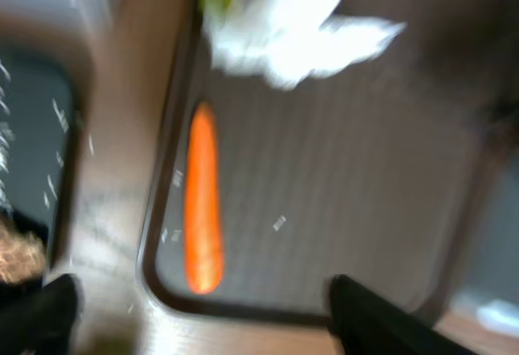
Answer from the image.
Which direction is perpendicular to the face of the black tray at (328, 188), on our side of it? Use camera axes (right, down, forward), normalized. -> (0.32, 0.13, -0.94)
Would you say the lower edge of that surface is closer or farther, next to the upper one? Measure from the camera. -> Farther
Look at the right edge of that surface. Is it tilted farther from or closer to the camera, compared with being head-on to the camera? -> Farther
